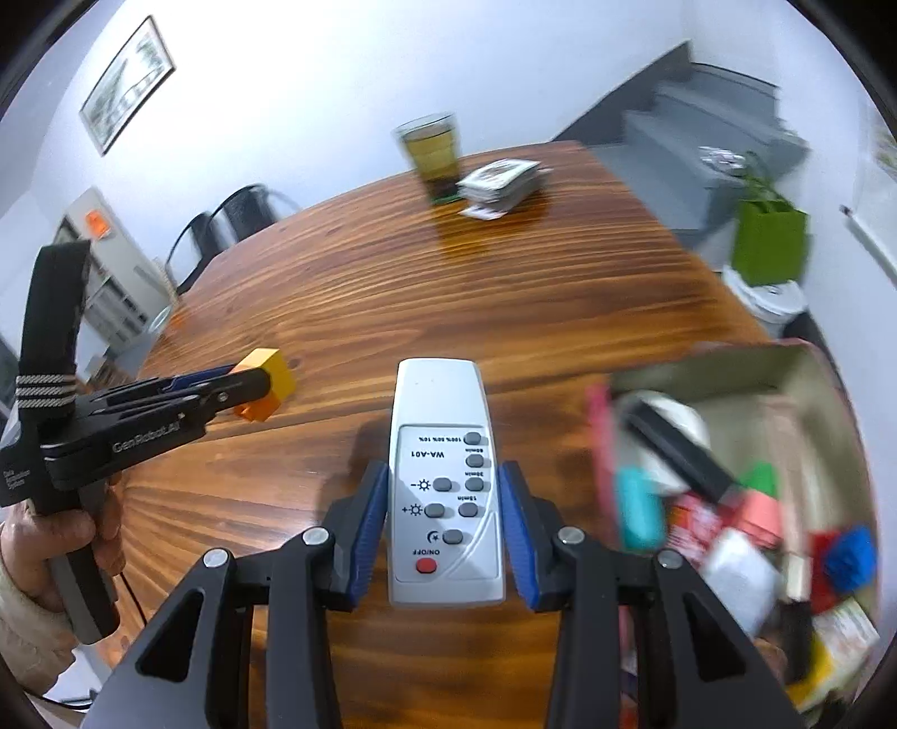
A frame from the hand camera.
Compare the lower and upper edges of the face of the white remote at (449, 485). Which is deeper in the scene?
upper
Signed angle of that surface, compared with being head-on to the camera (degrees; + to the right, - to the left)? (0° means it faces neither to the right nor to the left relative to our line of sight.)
0
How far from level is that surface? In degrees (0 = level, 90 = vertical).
16 degrees
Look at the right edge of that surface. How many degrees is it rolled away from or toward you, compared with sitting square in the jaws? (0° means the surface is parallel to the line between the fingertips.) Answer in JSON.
{"direction": "toward", "degrees": 1}
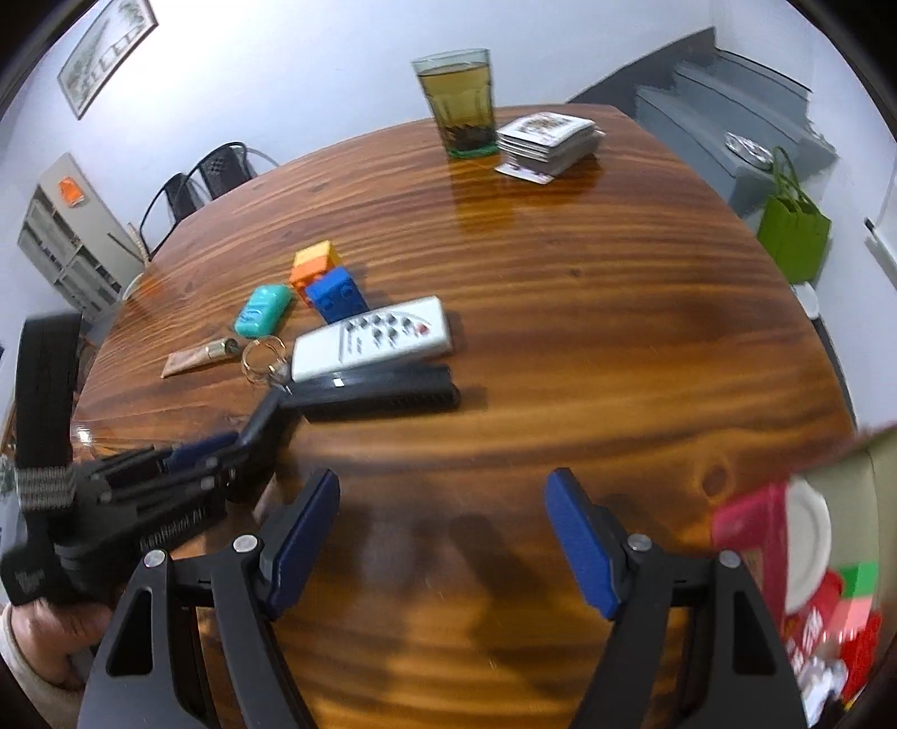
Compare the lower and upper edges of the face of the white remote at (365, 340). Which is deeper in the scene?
upper
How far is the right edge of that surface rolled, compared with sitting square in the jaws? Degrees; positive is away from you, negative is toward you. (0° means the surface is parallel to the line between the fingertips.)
-12
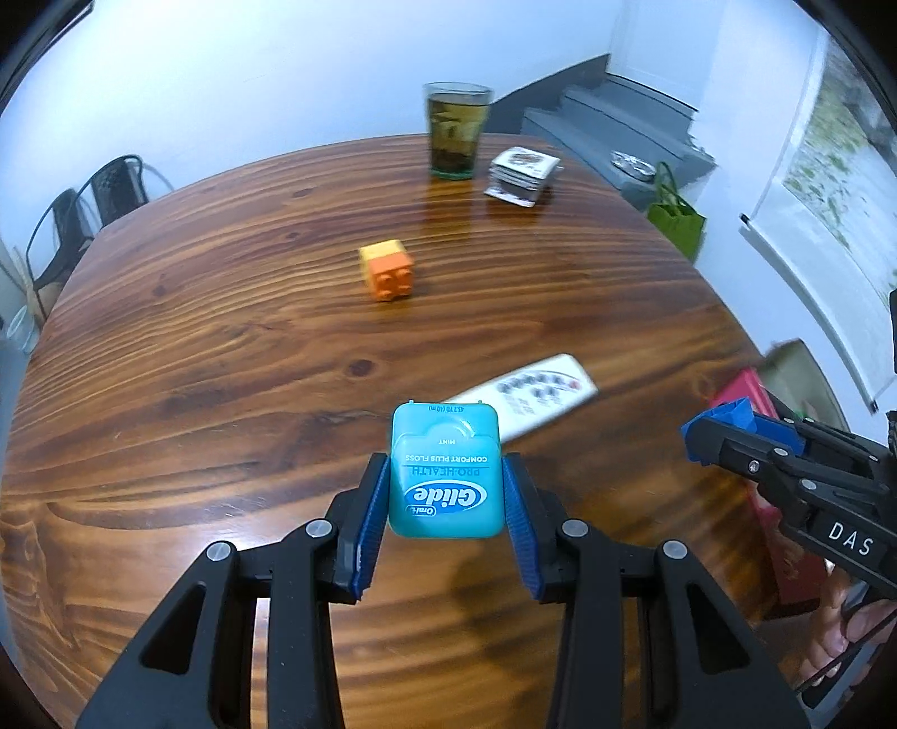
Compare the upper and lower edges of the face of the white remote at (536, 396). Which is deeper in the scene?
upper
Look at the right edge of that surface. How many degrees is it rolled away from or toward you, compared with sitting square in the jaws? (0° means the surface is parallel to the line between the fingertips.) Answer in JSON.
{"direction": "away", "degrees": 3}
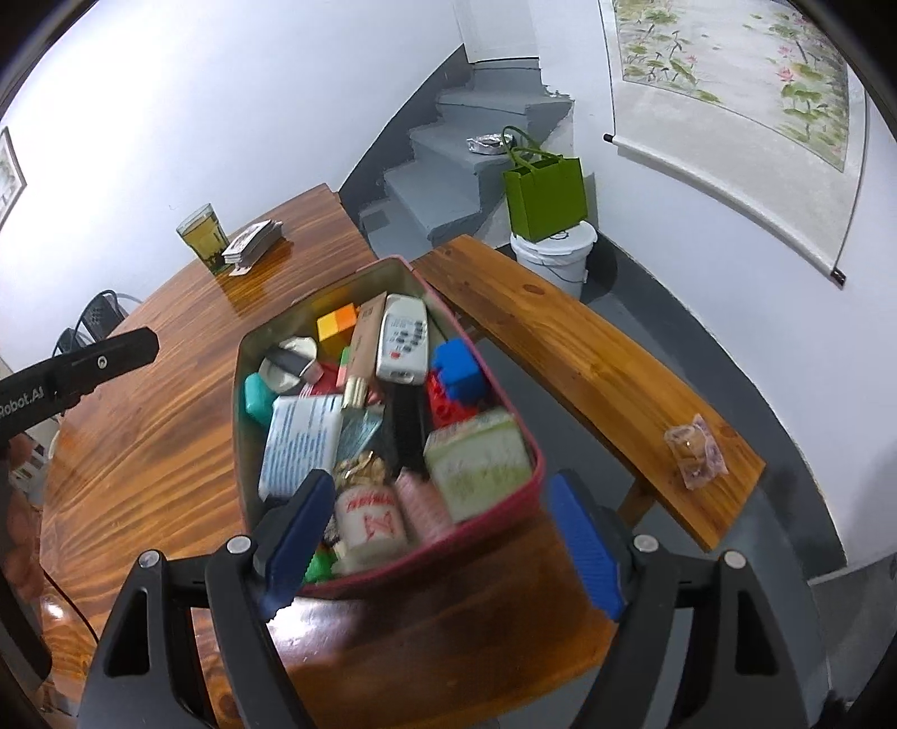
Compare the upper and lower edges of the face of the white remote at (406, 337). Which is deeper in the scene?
upper
